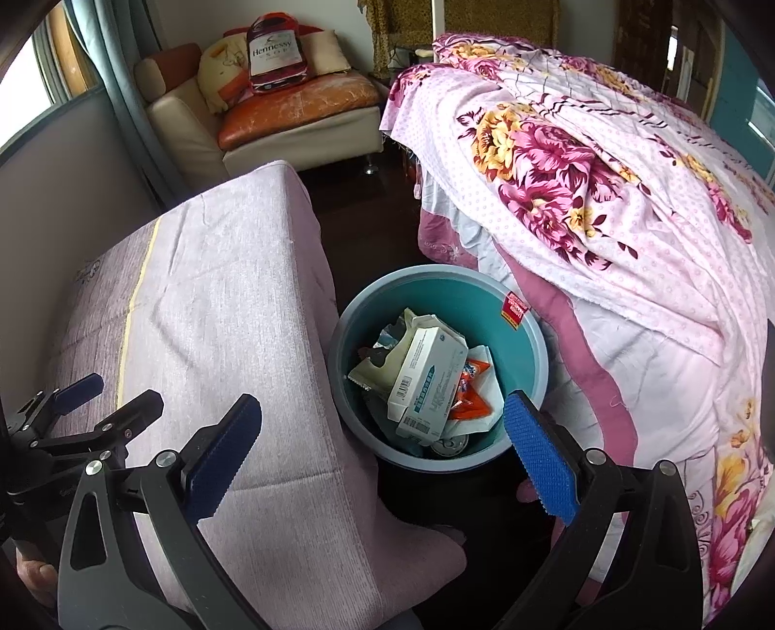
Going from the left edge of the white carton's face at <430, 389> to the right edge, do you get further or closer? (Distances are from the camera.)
Further
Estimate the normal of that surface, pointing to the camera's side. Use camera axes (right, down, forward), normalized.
x=0.52, y=-0.19, z=-0.83
